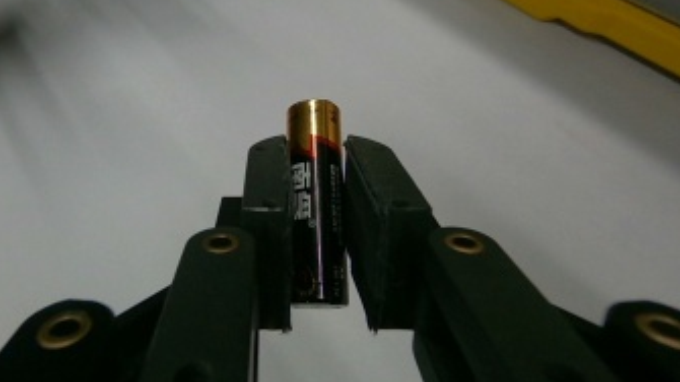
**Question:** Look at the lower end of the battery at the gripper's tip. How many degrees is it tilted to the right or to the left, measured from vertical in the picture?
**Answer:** 1 deg right

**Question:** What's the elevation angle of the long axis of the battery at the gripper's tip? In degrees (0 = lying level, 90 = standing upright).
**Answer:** 4 deg

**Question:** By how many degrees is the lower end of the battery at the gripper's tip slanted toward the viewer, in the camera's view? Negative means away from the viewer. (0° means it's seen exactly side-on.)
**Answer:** 25

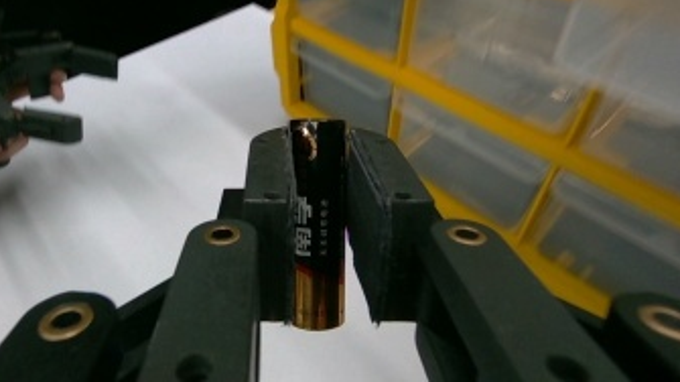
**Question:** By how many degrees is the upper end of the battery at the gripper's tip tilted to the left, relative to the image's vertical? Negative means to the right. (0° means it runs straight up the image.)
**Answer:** 0

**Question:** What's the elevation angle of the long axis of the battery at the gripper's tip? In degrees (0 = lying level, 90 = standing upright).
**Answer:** 46 deg

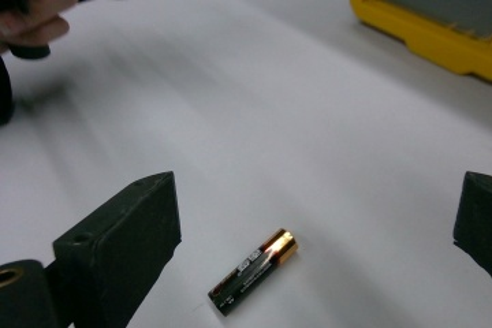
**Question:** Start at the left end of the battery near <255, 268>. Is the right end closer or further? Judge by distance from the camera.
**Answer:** further

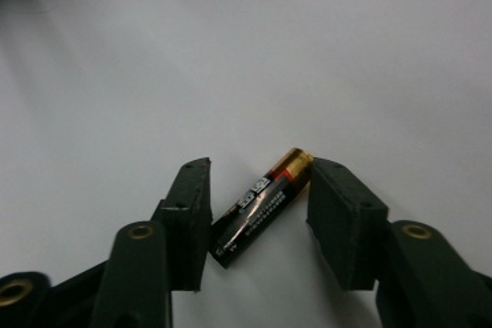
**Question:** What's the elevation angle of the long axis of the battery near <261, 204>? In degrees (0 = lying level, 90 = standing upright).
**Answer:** 3 deg

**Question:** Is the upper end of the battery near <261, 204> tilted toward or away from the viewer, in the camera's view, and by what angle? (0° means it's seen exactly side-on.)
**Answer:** 18 deg away

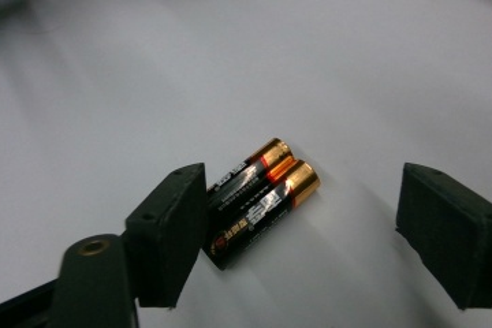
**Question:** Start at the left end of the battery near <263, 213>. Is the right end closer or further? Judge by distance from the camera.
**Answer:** further

